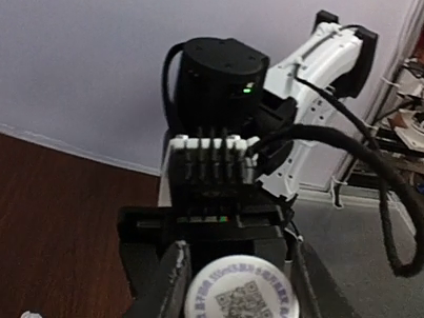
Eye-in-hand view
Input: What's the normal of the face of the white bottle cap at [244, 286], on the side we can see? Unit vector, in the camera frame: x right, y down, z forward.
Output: x=0.03, y=-0.32, z=-0.95
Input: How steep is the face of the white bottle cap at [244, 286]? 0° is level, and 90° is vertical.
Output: 38 deg.
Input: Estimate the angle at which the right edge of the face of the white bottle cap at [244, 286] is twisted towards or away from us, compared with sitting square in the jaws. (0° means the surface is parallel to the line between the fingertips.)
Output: 5 deg away.
